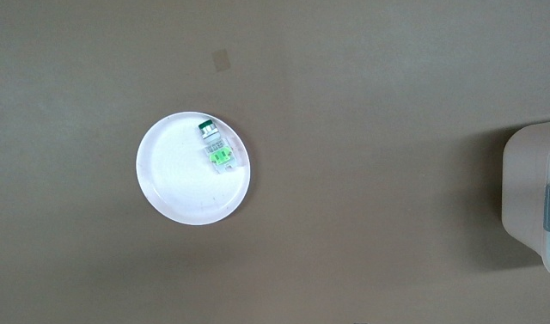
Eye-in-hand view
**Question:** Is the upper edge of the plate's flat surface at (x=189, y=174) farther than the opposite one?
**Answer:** Nope.

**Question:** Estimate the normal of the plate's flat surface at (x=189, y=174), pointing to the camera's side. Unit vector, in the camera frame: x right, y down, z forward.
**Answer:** (0.00, 0.13, -0.99)

